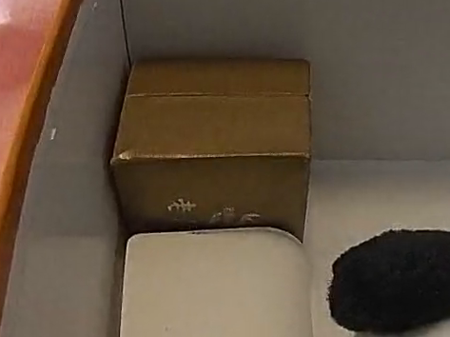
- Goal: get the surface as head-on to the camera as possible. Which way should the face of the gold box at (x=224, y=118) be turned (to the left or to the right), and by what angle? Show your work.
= Normal (right, down, forward): x=-0.01, y=-0.60, z=-0.80
Result: 0°.
